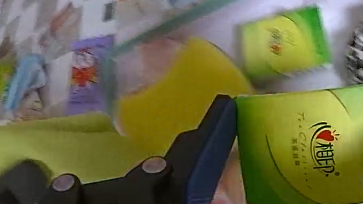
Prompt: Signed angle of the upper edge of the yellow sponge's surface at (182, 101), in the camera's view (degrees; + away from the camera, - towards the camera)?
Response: 6

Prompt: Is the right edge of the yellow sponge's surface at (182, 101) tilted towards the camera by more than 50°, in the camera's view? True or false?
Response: false

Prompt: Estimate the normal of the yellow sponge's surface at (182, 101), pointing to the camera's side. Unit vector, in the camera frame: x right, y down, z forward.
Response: x=-0.44, y=-0.09, z=-0.89

